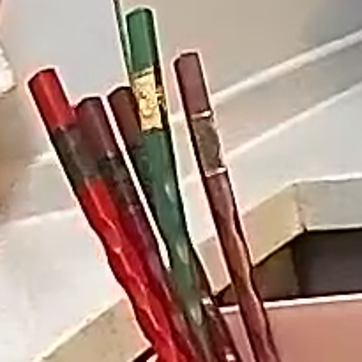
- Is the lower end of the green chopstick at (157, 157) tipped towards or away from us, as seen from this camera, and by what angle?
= 10° towards us
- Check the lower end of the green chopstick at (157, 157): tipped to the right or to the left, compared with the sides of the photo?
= to the right
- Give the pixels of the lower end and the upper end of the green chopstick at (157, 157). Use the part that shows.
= (188, 307) and (134, 8)
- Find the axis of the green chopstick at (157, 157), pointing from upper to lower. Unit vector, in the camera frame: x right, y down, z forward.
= (0.23, 0.96, -0.15)
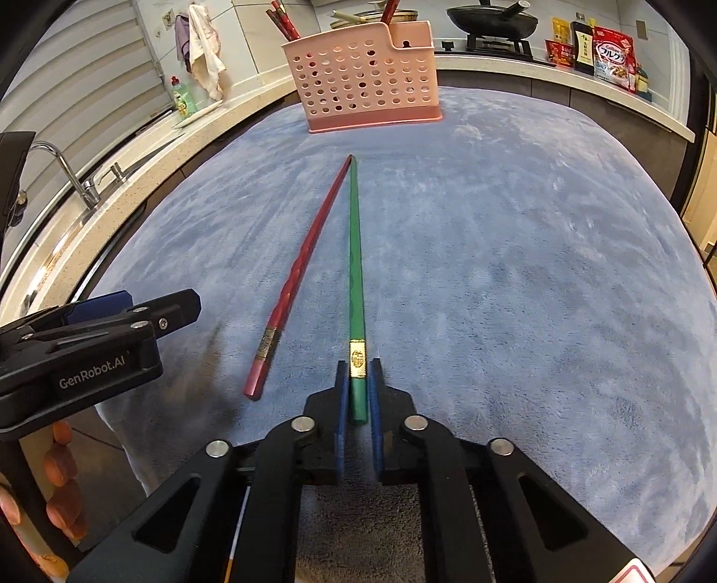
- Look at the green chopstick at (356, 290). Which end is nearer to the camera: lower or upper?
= the lower end
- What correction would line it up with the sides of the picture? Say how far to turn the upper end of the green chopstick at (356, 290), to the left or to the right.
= turn it 1° to the right
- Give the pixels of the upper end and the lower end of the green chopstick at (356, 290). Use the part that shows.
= (353, 157) and (359, 424)
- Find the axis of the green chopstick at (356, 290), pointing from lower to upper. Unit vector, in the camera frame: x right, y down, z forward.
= (-0.02, -0.78, 0.62)
